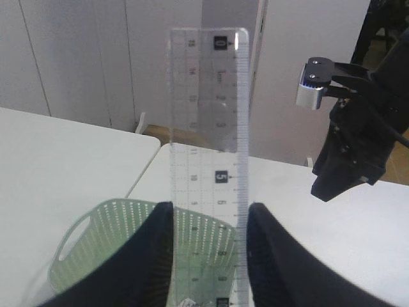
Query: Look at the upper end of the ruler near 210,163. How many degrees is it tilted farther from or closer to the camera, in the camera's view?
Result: 10° closer.
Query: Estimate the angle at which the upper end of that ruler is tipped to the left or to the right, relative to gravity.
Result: 5° left.
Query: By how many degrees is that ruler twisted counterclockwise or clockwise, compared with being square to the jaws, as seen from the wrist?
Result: 2° CCW.
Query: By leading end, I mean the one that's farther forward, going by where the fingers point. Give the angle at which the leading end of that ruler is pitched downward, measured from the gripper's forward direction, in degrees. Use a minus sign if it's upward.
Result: -73
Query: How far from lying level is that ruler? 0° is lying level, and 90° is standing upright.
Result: 60°.
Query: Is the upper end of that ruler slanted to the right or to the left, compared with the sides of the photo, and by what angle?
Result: 1° left.
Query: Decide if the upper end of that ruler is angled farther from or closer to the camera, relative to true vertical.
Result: Farther.
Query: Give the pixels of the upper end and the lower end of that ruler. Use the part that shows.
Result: 207,28 and 212,306
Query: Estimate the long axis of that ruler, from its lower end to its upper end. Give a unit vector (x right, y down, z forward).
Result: [-0.02, -0.99, -0.11]
